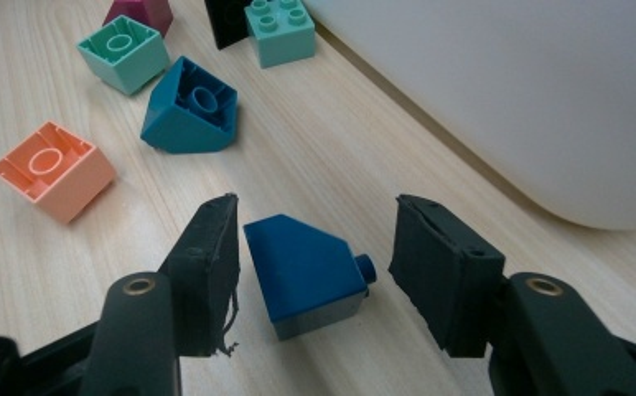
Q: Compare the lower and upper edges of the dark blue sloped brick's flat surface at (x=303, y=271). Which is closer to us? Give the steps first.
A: Normal (right, down, forward): x=0.01, y=-0.50, z=-0.86
Result: lower
